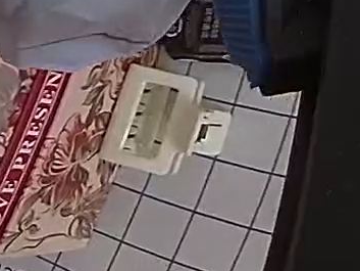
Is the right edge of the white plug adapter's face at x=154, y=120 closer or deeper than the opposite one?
closer
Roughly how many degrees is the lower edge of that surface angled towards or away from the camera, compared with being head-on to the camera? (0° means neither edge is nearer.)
1 deg away
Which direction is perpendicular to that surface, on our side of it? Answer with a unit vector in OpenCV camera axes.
[-0.14, 0.04, -0.99]
